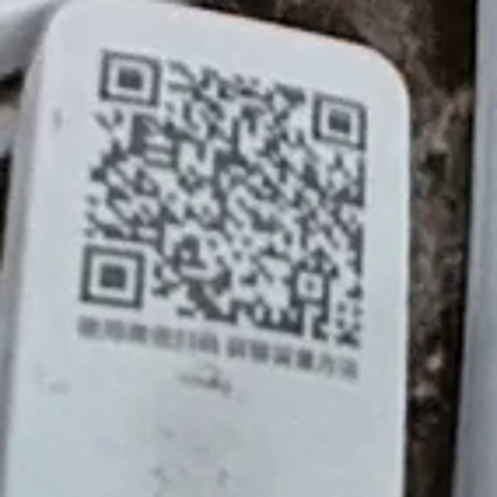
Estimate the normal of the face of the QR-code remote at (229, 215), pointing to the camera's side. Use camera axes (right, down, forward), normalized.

x=0.31, y=-0.36, z=-0.88

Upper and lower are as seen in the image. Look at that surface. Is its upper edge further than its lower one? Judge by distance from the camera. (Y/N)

Y

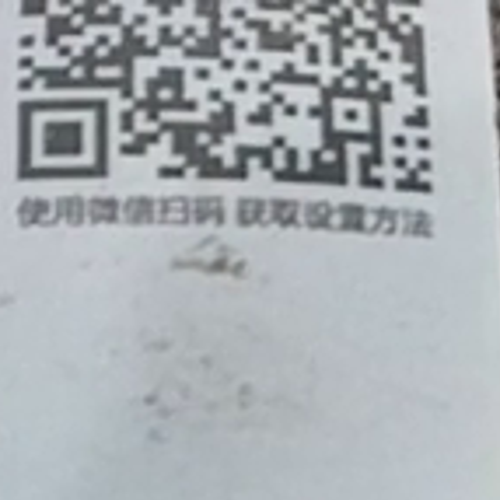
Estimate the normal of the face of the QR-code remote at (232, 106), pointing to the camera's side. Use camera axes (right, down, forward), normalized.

x=0.20, y=-0.29, z=-0.94

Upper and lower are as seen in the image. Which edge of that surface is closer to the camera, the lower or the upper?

Lower.

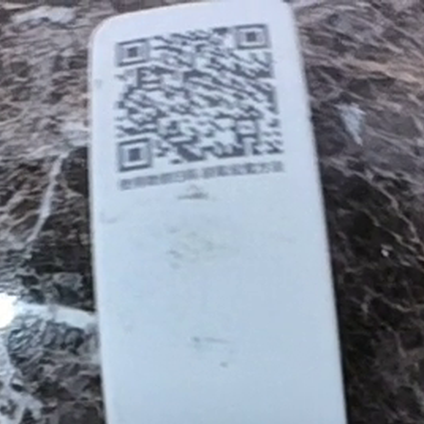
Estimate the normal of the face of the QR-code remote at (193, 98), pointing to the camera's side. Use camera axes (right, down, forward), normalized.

x=-0.12, y=-0.30, z=-0.95

